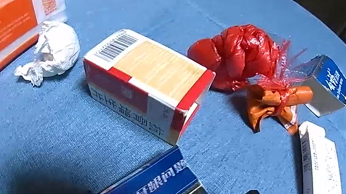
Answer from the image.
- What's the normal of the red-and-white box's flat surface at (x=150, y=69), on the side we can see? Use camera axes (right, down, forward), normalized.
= [0.16, -0.61, -0.77]
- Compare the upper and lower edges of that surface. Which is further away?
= upper
